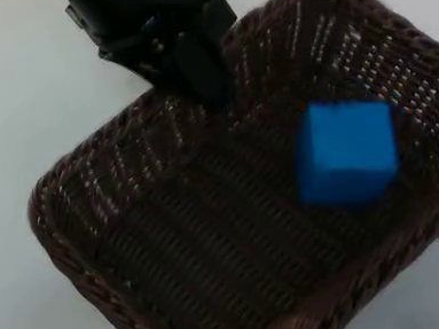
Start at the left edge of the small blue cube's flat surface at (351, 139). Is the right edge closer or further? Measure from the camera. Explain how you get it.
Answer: Normal (right, down, forward): x=0.10, y=-0.50, z=-0.86
Result: Further
